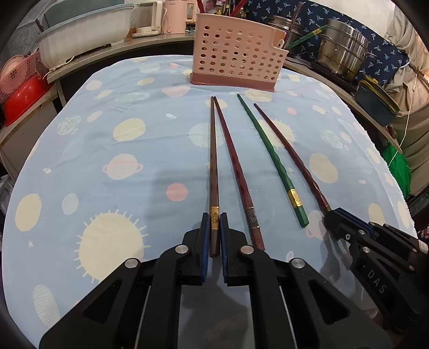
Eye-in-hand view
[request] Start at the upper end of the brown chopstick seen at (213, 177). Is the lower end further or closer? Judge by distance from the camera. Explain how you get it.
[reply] Ends: lower (215, 257); upper (212, 97)
Axis, upper to lower (right, down, forward): (0.02, 0.78, -0.62)
Result: Closer
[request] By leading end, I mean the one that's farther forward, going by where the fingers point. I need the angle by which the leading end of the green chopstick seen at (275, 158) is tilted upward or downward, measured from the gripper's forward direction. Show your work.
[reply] Ends: upper (237, 94); lower (305, 227)
Axis, lower to upper (right, down, forward): (-0.17, -0.79, 0.58)
Fingers: (-0.01, -0.27, 0.96)
Result: 38° upward
